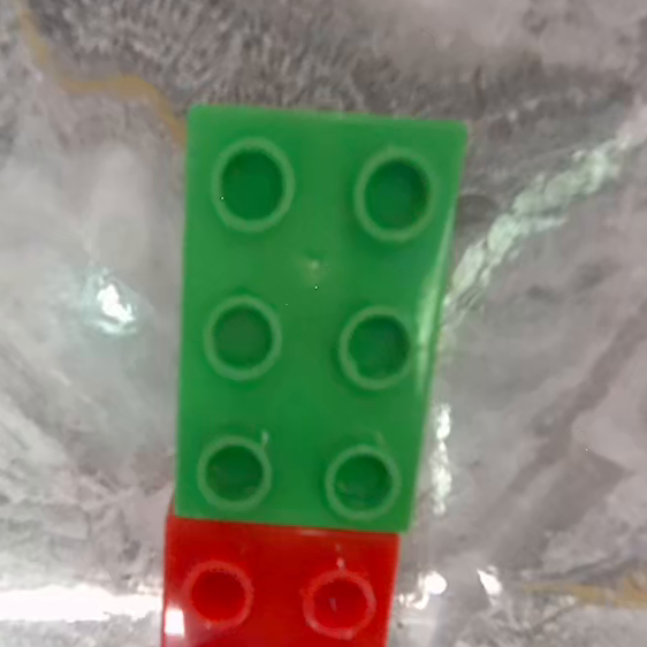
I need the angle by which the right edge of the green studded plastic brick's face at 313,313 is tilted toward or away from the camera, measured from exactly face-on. 4° away
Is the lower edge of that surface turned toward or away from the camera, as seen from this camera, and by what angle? 8° away
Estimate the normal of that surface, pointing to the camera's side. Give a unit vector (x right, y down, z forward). (0.08, 0.15, -0.99)
